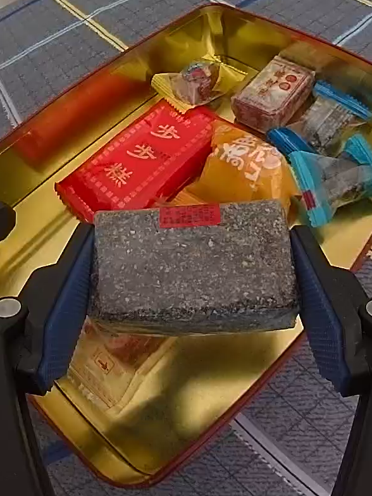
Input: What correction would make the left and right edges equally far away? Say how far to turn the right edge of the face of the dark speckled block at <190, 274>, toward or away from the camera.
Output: Turn it 3° away from the camera.
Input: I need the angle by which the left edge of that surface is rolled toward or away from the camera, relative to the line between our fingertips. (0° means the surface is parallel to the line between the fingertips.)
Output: 3° away from the camera.
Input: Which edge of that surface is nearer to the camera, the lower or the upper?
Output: The lower edge.
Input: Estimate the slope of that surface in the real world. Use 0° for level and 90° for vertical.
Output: 5°.
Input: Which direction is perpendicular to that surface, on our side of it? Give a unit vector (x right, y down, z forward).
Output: [-0.06, -0.38, -0.92]
